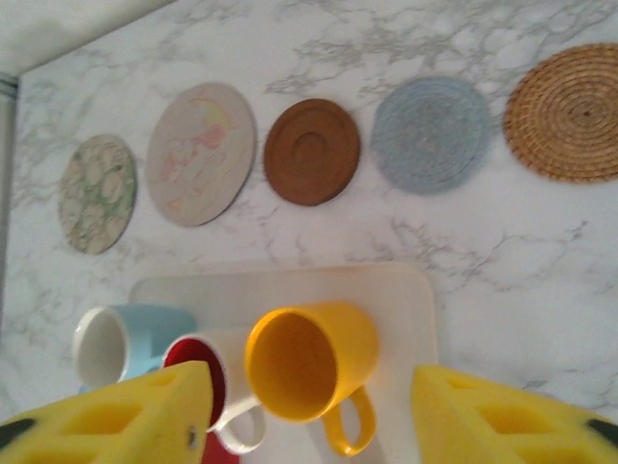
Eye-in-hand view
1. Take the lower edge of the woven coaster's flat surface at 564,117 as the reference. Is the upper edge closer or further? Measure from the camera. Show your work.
Normal (right, down, forward): [-0.47, -0.09, -0.88]
Result: Further.
